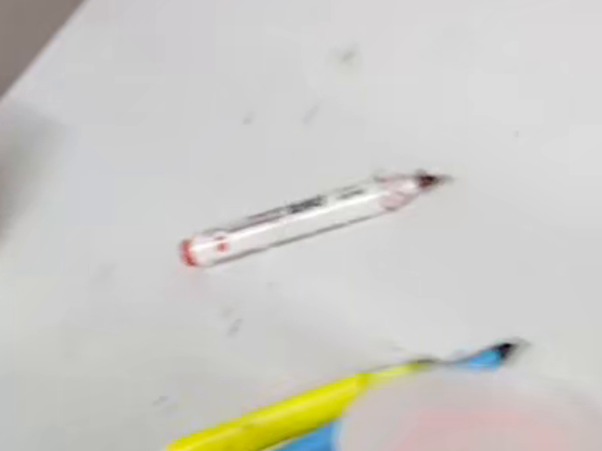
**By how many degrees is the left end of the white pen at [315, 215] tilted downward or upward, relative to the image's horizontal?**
Down by 17 degrees

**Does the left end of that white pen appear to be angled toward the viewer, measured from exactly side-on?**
No

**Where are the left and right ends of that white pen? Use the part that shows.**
[182, 256] and [443, 175]

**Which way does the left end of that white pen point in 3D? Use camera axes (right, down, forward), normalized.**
x=-0.89, y=0.26, z=0.38

